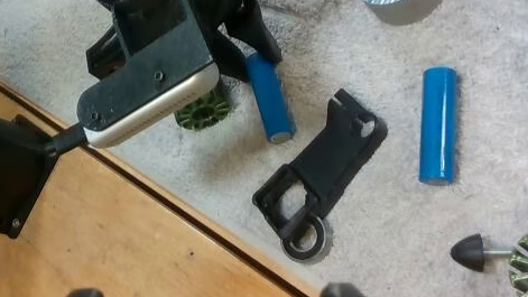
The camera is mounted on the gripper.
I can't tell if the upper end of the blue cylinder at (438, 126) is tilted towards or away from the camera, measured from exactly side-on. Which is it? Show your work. Ends: upper (441, 67); lower (436, 183)
Axis, lower to upper (right, down, forward): [0.11, -0.96, 0.24]
Result: Away from the camera
